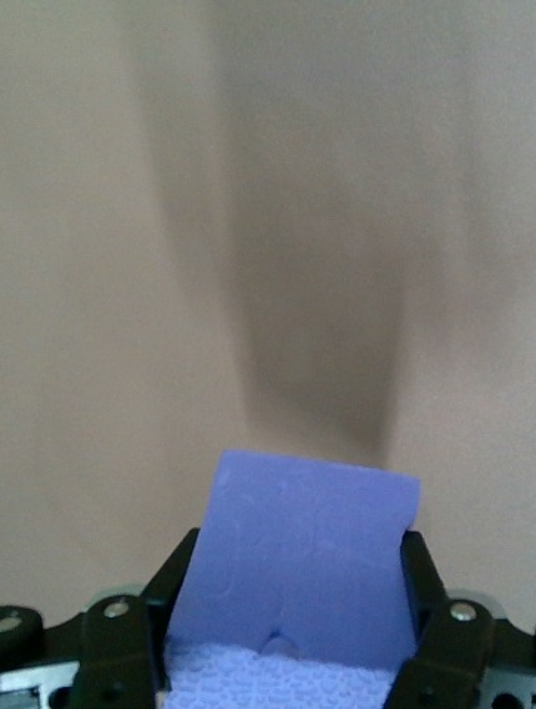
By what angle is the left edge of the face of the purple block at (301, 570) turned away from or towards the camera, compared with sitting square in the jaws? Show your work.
Normal (right, down, forward): x=0.08, y=-0.83, z=-0.56
Line between the fingertips: x=0.99, y=-0.02, z=-0.13
Result: 10° towards the camera
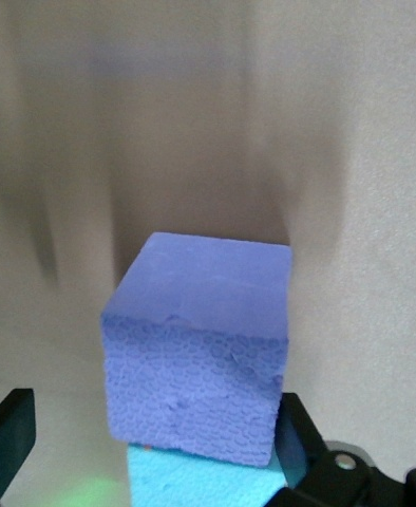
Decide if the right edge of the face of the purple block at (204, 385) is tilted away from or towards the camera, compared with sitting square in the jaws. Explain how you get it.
Normal (right, down, forward): x=-0.15, y=0.42, z=-0.90
Line between the fingertips: x=1.00, y=-0.02, z=0.06
Result: towards the camera
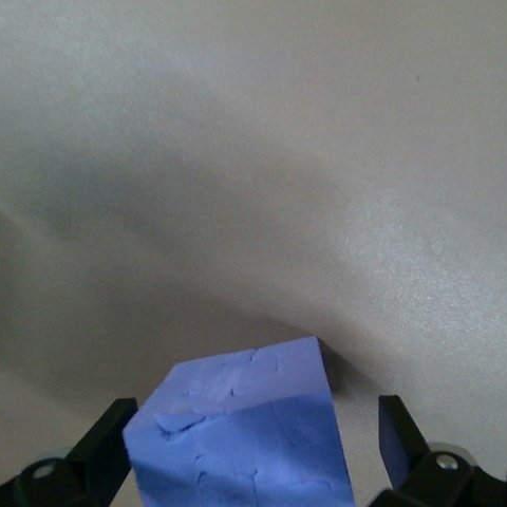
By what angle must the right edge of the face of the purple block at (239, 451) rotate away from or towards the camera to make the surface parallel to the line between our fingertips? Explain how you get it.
Normal (right, down, forward): x=-0.13, y=-0.04, z=-0.99
Line between the fingertips: x=1.00, y=-0.01, z=-0.07
Result: turn it 3° away from the camera
